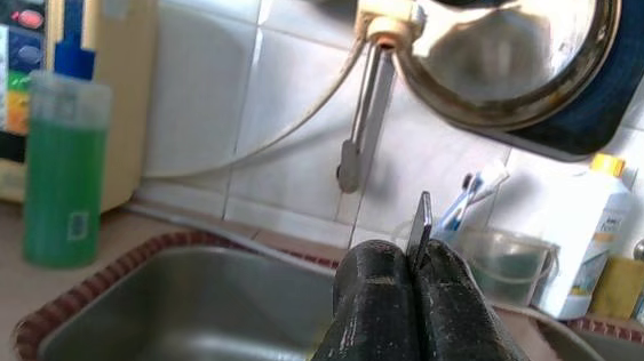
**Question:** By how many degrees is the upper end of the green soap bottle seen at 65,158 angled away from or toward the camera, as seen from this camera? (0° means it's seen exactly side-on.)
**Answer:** toward the camera by 10°

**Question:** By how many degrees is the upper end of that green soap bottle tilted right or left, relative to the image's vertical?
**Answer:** right by 5°

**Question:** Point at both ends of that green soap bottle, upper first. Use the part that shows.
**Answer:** 75,44 and 55,267

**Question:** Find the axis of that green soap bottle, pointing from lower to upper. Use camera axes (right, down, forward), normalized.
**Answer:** [0.20, -0.97, -0.12]

